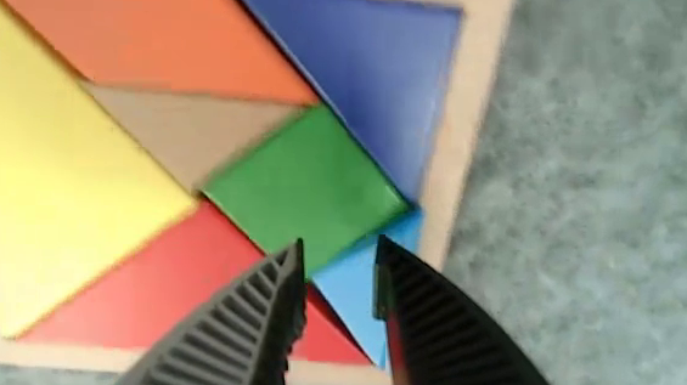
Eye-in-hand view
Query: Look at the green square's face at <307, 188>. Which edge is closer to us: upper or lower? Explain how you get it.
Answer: Normal (right, down, forward): [0.05, 0.47, -0.88]
Result: upper
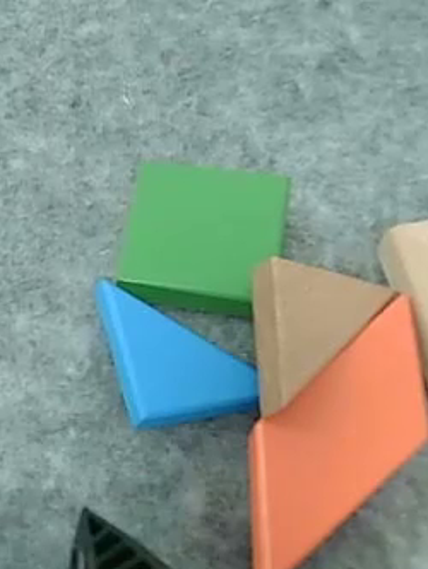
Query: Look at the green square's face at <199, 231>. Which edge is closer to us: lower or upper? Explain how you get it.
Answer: Normal (right, down, forward): [0.21, -0.46, -0.86]
Result: lower
